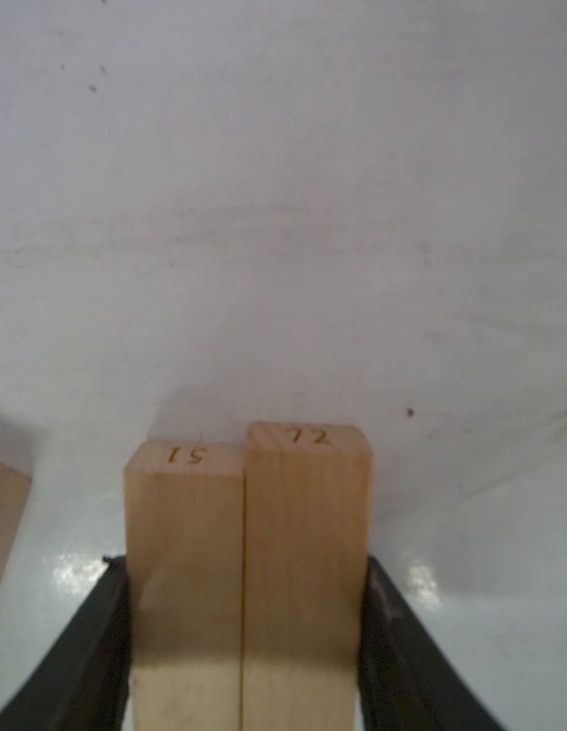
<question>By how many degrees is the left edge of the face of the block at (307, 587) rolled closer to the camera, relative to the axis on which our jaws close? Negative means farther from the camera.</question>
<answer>-3</answer>
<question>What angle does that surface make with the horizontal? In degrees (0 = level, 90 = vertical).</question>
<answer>3 deg</answer>
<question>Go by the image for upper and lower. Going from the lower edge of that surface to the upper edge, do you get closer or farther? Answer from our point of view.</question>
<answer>closer</answer>
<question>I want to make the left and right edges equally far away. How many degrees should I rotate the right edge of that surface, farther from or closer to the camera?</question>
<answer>turn it closer to the camera by 7 deg</answer>
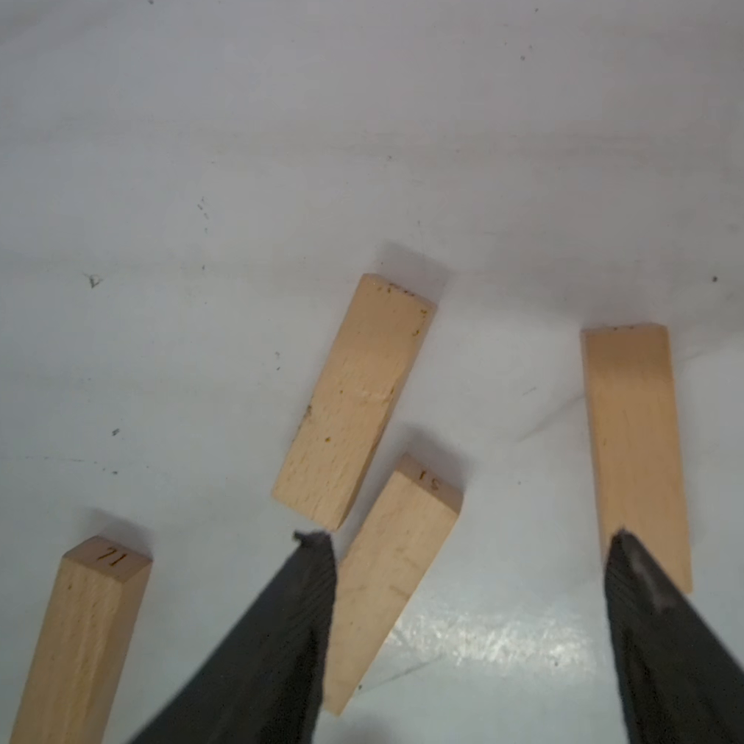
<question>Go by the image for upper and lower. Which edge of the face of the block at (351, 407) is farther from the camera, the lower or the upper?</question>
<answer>lower</answer>
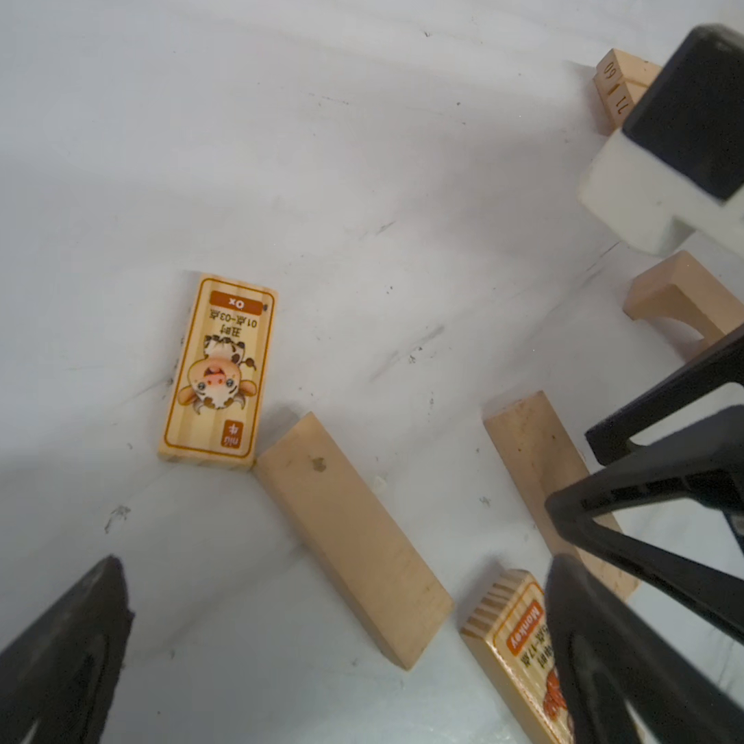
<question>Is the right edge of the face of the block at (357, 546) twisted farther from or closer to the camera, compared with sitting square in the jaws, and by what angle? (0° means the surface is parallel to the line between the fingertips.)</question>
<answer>farther by 19 deg</answer>
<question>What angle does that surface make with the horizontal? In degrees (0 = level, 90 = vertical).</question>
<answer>0 deg</answer>
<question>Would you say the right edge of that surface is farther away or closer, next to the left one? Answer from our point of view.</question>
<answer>farther away</answer>
